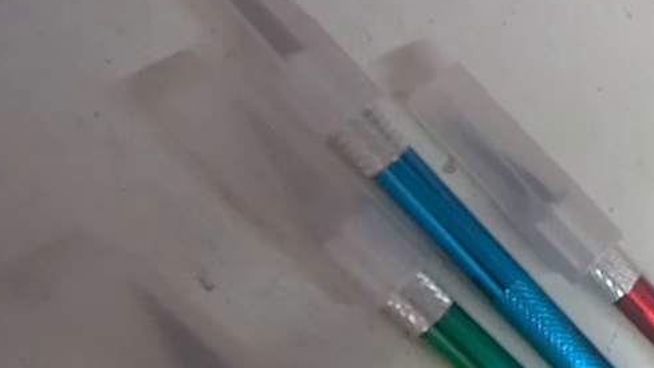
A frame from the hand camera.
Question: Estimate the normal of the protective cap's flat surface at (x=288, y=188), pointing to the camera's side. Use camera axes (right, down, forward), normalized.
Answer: [-0.09, 0.00, -1.00]

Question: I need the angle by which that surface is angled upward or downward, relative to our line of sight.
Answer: 0 deg

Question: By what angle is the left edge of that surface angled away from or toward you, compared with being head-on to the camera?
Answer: Away by 7 deg

